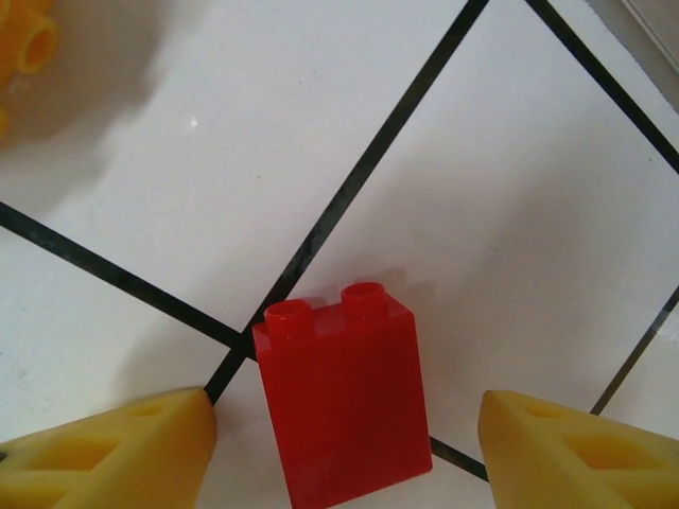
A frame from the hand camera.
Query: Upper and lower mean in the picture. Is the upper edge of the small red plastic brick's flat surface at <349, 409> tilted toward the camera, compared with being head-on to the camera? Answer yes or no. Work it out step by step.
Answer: Normal (right, down, forward): x=0.24, y=0.20, z=-0.95
Result: Yes
